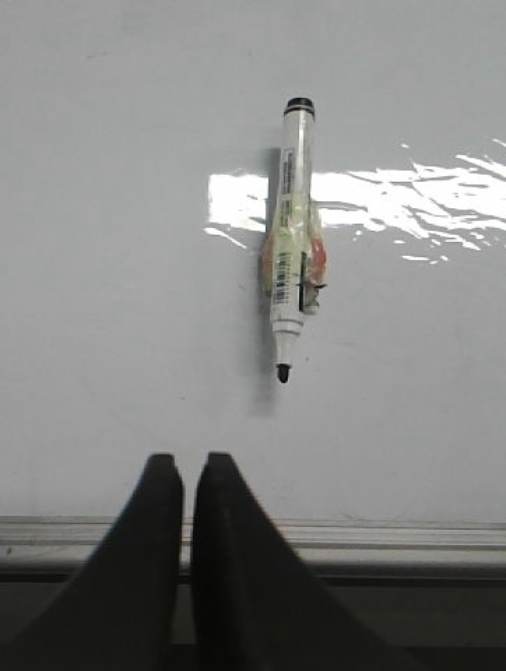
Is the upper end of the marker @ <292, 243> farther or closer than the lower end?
farther
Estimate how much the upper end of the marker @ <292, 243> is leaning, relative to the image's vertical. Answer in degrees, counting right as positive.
2
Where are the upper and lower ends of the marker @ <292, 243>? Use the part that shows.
<299, 98> and <286, 382>
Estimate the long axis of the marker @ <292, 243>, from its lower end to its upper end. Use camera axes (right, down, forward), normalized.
[0.06, -0.97, 0.24]
